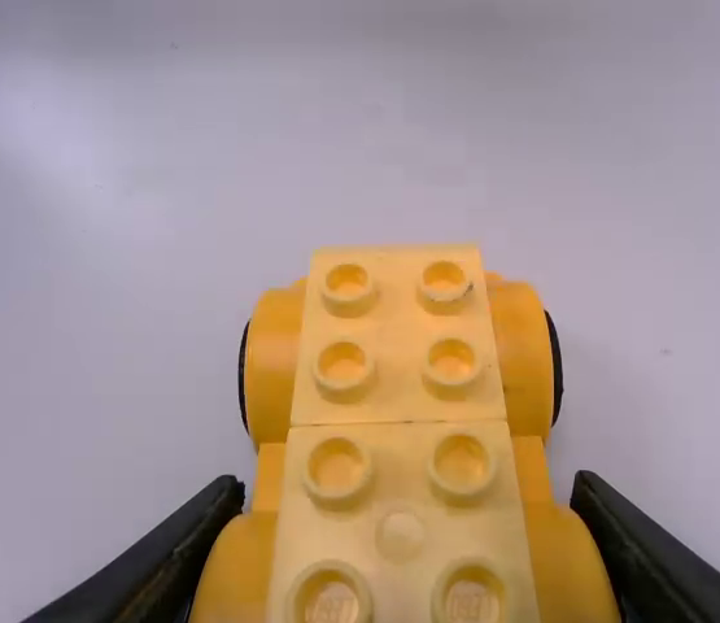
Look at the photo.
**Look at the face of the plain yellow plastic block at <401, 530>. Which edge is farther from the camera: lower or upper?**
Upper

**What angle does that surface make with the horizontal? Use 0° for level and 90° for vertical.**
2°

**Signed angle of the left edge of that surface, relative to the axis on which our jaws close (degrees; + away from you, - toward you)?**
0

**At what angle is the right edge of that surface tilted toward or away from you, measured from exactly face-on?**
1° toward

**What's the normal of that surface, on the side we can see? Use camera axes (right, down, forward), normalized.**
(-0.08, -0.60, -0.80)

